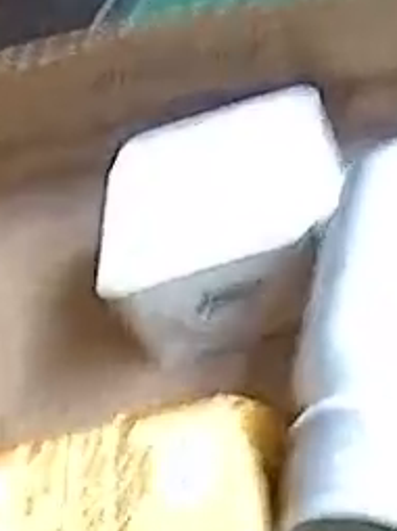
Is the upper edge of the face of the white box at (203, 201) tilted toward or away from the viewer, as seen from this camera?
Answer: Away
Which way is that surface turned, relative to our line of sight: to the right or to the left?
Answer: Left
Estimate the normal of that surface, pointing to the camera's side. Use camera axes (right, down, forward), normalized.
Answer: [-0.39, -0.69, -0.62]
